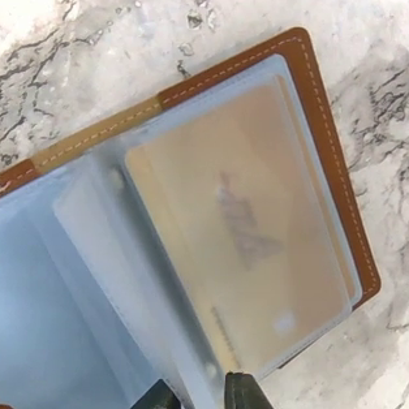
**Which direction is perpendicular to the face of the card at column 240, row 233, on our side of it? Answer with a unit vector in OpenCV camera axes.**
x=0.46, y=0.06, z=-0.88

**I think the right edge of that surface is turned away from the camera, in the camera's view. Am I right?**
yes

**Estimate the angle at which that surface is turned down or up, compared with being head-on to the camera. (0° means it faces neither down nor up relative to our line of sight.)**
down by 7 degrees

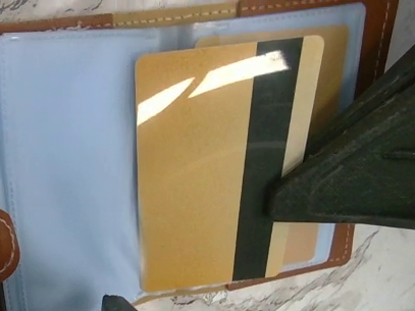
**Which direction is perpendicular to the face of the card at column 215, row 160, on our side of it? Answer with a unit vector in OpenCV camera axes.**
x=0.42, y=0.25, z=-0.88

